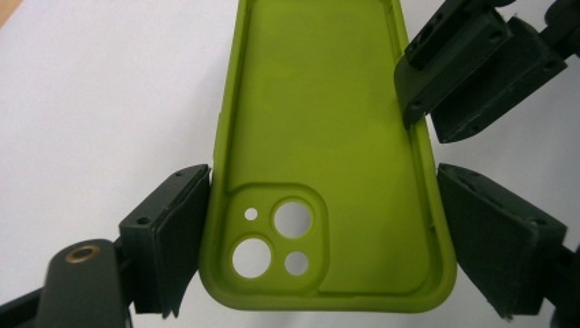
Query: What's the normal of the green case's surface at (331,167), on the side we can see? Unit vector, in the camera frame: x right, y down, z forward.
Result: [-0.03, -0.44, -0.90]
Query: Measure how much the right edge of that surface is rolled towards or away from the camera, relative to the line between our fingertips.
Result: Towards by 2°
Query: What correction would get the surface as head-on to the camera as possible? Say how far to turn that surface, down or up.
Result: Turn it down by 26°
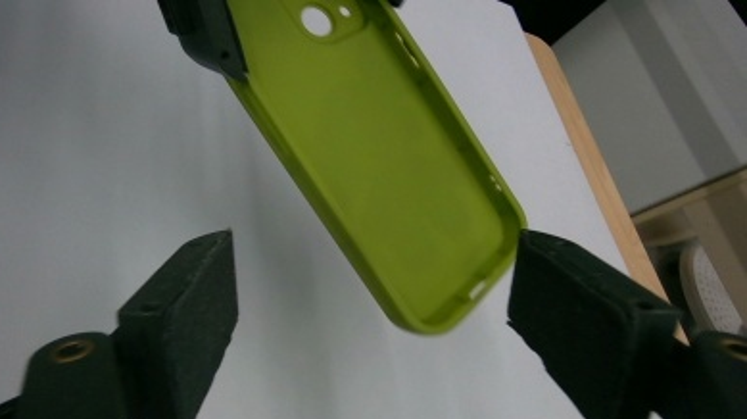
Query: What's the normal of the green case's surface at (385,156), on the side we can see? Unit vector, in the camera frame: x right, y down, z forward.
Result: [0.45, -0.24, -0.86]
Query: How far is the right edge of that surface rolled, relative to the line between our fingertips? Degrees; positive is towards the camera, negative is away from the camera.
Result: -22
